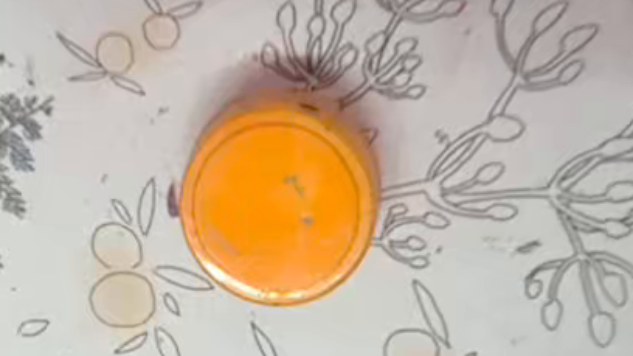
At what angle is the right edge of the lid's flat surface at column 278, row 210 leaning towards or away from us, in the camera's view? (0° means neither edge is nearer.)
towards by 2 deg
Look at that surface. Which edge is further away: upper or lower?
lower
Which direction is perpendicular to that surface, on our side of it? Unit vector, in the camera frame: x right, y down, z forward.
[0.01, 0.22, -0.98]
